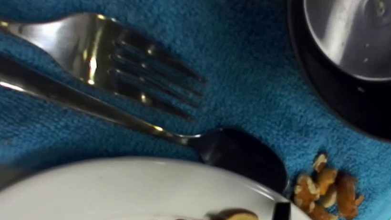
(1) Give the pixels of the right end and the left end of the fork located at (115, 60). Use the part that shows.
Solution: (202, 93) and (1, 15)
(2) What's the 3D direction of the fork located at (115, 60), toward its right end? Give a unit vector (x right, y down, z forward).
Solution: [0.94, 0.33, 0.06]
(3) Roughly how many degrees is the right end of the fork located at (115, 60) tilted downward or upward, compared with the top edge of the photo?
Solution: Down by 21 degrees
